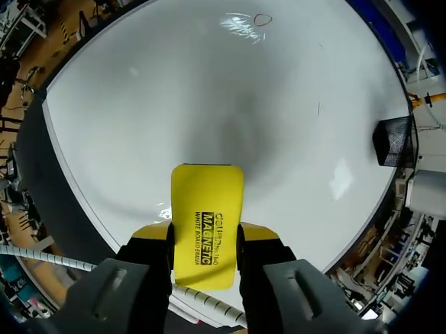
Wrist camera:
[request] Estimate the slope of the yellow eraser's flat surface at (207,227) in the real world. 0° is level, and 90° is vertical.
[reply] 4°
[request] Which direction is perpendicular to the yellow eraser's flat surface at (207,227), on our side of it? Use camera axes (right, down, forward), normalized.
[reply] x=0.11, y=0.01, z=-0.99
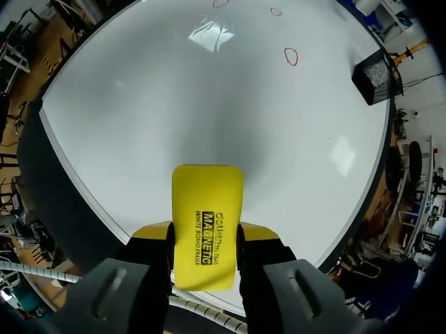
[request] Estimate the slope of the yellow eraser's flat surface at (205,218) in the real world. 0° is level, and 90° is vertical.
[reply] 7°
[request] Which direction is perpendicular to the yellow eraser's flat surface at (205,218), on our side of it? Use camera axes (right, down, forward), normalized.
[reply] x=0.16, y=-0.08, z=-0.98
